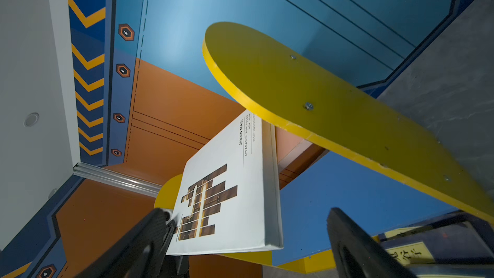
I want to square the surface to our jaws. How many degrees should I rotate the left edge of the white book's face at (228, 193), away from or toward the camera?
turn it 54 degrees toward the camera
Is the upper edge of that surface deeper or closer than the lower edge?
deeper
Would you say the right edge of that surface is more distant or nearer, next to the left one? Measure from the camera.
nearer
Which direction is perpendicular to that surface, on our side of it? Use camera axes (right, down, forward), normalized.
x=-0.80, y=-0.35, z=-0.49
